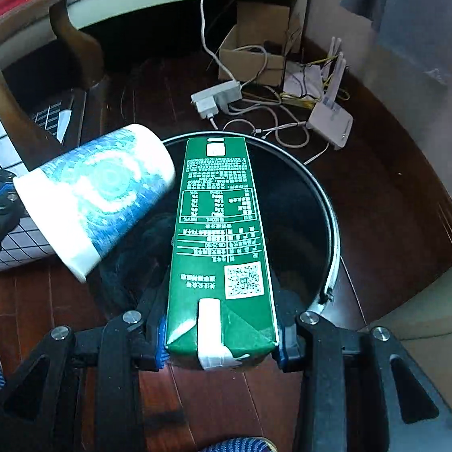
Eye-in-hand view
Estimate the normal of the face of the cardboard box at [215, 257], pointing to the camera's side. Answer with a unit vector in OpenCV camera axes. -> [-0.02, -0.62, -0.78]
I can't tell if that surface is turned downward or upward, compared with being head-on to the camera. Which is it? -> Up.
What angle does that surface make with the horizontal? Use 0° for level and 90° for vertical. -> 15 degrees.
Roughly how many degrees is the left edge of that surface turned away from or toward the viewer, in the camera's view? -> Away by 3 degrees.
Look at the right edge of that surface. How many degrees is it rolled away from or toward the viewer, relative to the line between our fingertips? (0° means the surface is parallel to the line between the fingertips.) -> Toward by 3 degrees.
